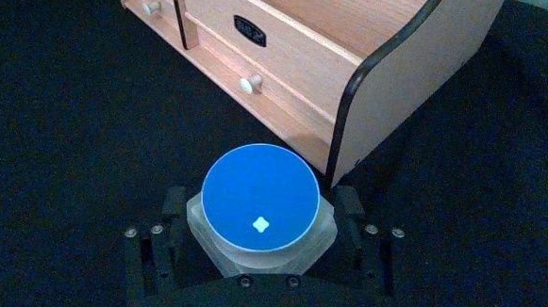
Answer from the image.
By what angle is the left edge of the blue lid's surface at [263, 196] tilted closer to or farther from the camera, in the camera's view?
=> 1 degree farther.
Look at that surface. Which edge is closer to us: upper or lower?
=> Lower.
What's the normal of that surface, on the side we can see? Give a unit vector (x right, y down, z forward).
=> [0.00, -0.56, -0.83]
